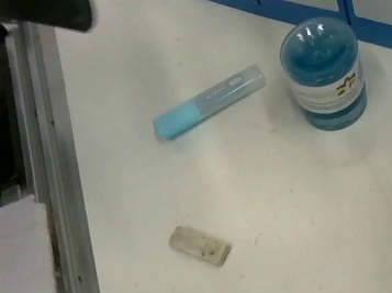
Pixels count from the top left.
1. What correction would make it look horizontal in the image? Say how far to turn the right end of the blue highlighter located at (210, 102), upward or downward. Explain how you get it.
Ends: right (262, 73); left (156, 133)
Result: Turn it down by 30°
